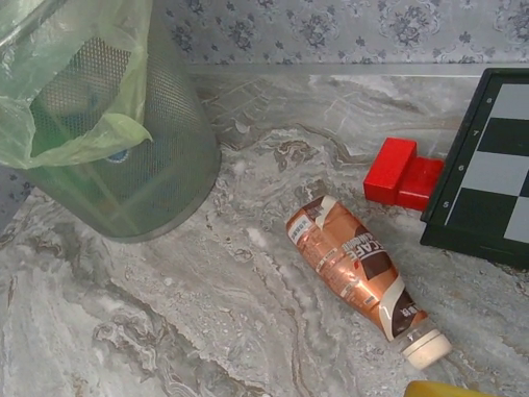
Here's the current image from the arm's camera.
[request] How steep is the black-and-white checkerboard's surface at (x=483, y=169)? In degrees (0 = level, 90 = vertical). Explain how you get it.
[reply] Normal (right, down, forward): x=-0.30, y=-0.58, z=-0.76
Up: x=-0.29, y=-0.58, z=-0.76
Result: 0°
